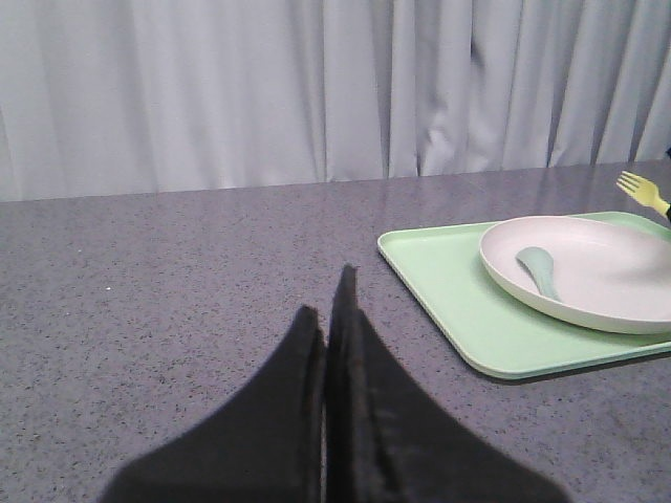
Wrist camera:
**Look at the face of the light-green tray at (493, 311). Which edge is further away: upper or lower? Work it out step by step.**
Normal (right, down, forward): (0.03, -0.90, -0.44)
Result: The upper edge.

